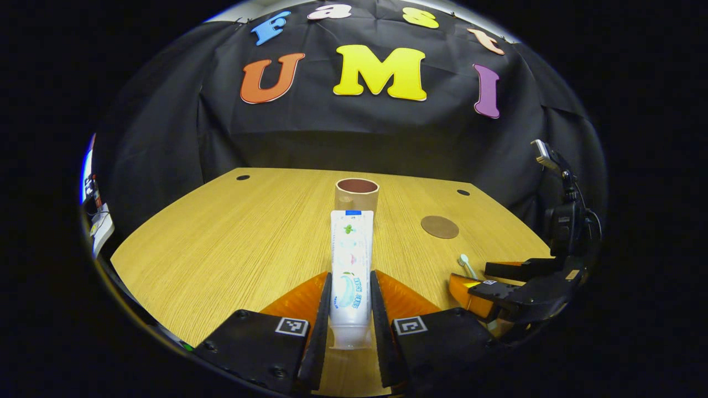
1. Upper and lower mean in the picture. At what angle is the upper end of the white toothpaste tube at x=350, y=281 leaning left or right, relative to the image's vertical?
Right by 2 degrees.
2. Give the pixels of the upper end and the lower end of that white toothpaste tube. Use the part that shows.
x=353, y=210 and x=348, y=349
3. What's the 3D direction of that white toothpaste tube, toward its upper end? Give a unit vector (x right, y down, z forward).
[0.02, -0.84, 0.54]
